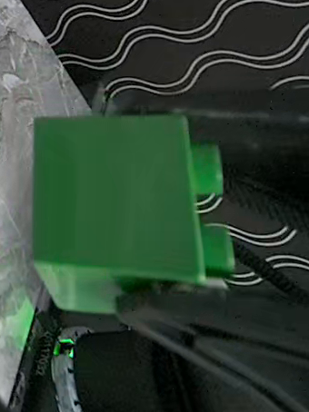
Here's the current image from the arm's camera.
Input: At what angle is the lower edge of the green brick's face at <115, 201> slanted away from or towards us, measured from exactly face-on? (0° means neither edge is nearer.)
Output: 20 deg towards
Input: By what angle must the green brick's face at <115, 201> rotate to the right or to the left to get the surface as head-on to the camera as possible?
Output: Turn it 4 deg right
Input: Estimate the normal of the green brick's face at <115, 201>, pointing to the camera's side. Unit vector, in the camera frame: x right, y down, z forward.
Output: x=-0.02, y=-0.33, z=-0.94
